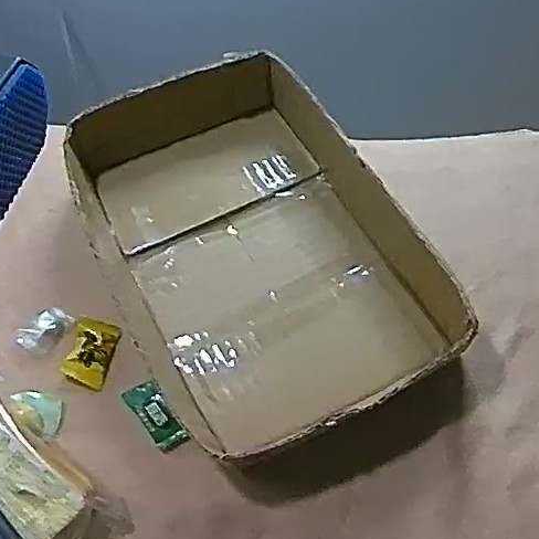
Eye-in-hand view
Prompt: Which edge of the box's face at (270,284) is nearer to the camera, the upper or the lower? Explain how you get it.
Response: Normal (right, down, forward): [-0.07, -0.41, -0.91]
Result: Lower

